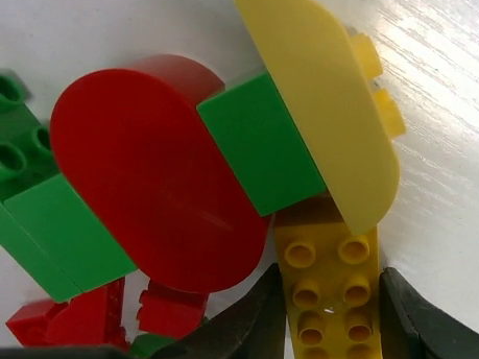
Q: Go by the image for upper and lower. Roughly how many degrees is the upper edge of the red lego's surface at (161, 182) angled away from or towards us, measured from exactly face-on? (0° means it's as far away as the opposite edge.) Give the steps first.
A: Normal (right, down, forward): x=-0.18, y=0.39, z=-0.90
Result: towards us by 25°
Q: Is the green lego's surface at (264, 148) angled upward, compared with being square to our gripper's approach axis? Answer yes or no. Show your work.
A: Normal (right, down, forward): x=-0.18, y=0.42, z=-0.89
Fingers: x=0.16, y=-0.69, z=0.71
Result: yes
